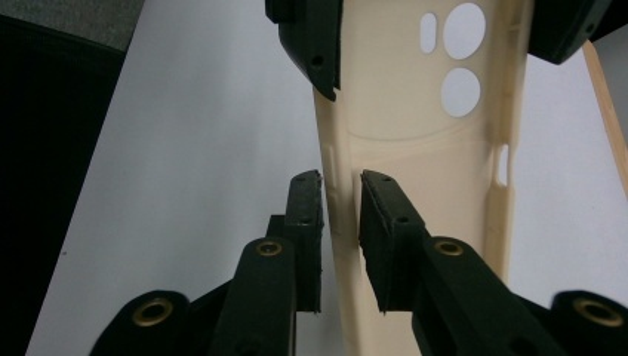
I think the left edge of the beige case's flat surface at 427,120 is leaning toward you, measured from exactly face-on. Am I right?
Yes.
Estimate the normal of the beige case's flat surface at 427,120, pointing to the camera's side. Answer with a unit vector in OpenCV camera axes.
(0.31, 0.23, -0.92)
